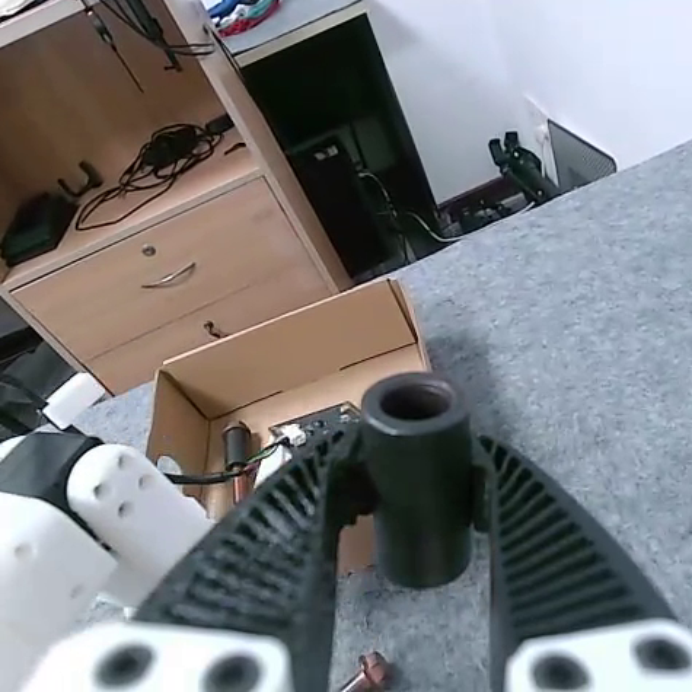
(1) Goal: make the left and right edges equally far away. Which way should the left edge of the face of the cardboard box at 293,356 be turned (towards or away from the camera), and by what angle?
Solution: 0°.
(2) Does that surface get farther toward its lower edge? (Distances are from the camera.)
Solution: Yes.
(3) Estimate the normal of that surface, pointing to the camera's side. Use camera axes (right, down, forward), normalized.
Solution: (0.06, 0.62, -0.79)
